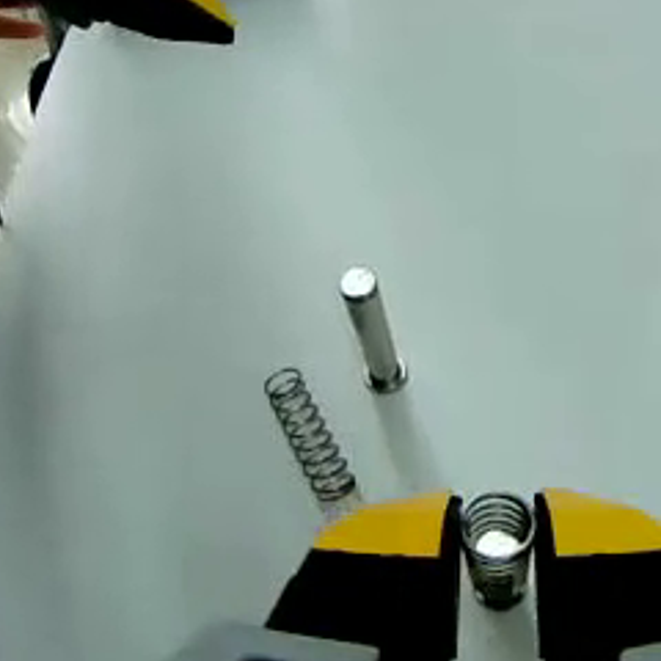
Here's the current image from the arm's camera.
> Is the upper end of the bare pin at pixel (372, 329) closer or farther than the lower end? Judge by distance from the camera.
closer
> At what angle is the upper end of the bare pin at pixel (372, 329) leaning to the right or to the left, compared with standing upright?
0°
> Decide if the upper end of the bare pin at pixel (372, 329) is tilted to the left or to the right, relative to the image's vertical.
left
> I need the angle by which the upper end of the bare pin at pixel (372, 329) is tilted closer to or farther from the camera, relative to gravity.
0°
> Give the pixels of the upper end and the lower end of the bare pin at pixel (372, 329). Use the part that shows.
(353, 267) and (391, 390)
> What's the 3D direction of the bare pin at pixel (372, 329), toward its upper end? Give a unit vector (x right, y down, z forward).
[-0.22, -0.56, -0.80]
